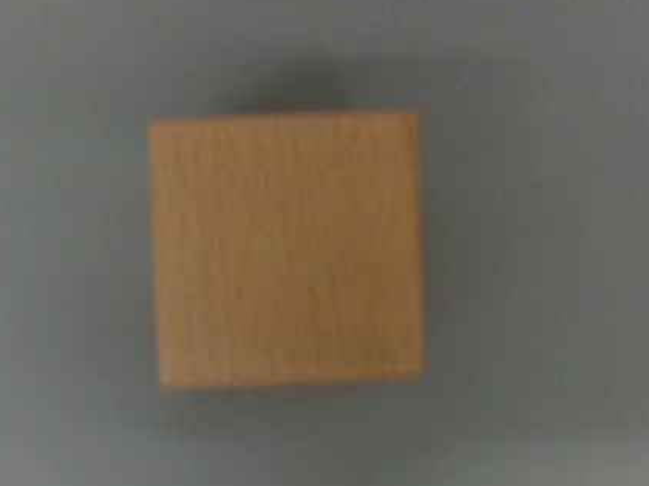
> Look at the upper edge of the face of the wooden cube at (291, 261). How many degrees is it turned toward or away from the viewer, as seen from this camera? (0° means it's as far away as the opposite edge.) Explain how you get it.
Normal (right, down, forward): (0.12, -0.08, -0.99)
Result: 4 deg away from the viewer
